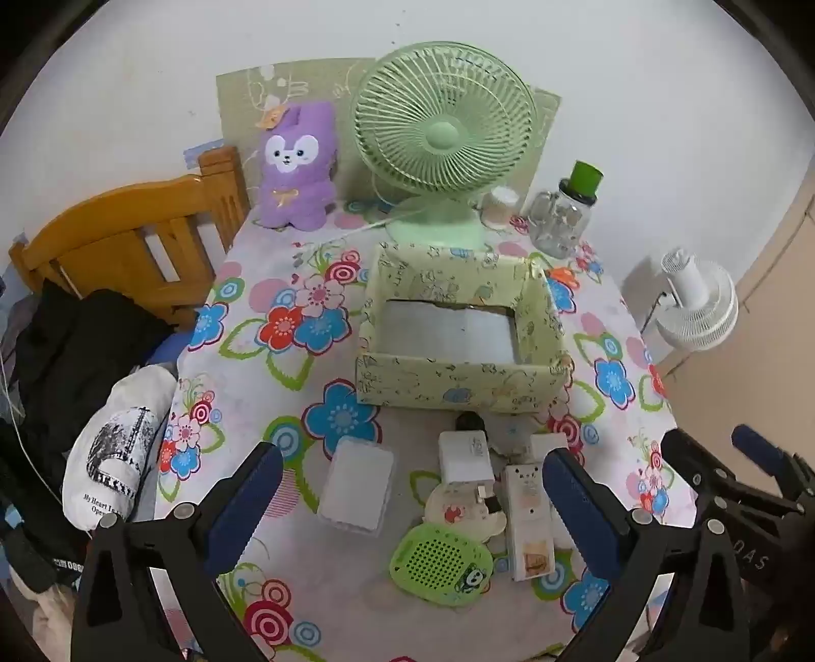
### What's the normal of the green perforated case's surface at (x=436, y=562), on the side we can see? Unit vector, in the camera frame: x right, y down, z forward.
x=0.01, y=-0.45, z=-0.89

